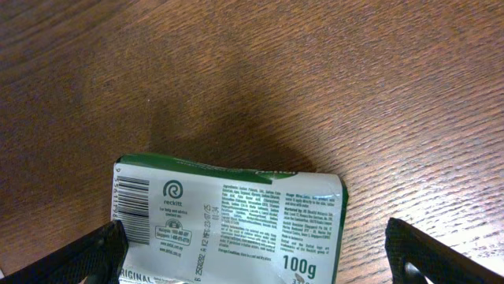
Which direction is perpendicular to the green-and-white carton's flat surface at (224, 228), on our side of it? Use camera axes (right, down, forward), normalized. [-0.12, 0.04, -0.99]
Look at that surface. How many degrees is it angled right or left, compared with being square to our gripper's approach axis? Left by 8 degrees
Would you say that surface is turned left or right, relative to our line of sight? Left
